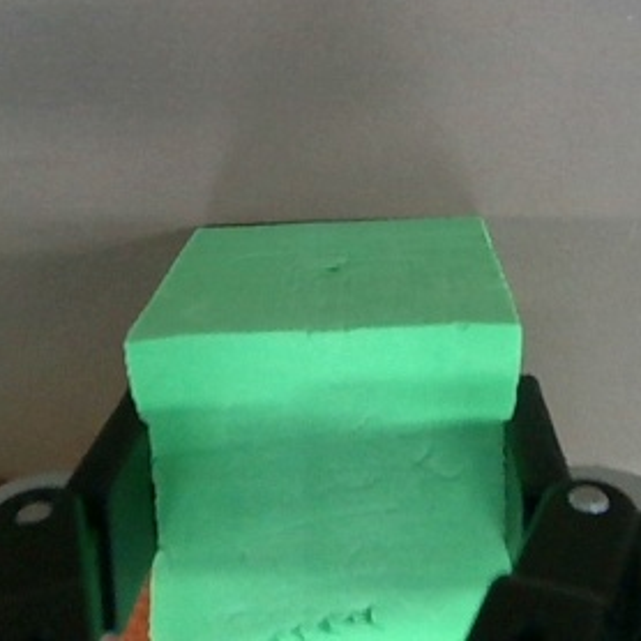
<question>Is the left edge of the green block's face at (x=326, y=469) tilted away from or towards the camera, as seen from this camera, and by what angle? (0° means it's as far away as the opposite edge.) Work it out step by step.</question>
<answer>Normal (right, down, forward): (-0.09, 0.35, -0.93)
Result: 5° away</answer>
